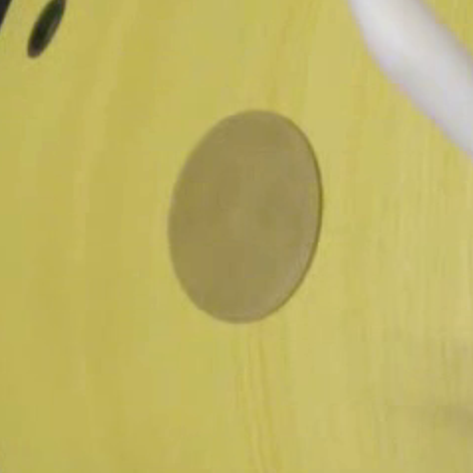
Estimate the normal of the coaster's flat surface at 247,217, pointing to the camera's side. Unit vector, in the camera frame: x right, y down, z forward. (-0.69, -0.20, -0.69)
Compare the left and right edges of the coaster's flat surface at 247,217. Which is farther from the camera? Left.
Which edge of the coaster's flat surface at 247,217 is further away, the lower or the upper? Upper.
